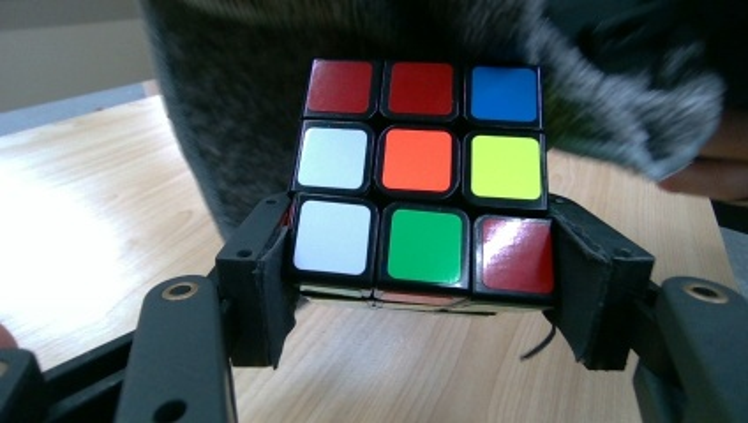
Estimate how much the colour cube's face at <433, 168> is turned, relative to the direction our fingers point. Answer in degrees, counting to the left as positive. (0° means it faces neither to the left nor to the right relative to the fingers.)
5
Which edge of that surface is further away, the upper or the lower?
Upper
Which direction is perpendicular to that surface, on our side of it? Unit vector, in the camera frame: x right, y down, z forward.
[-0.07, -0.25, -0.97]
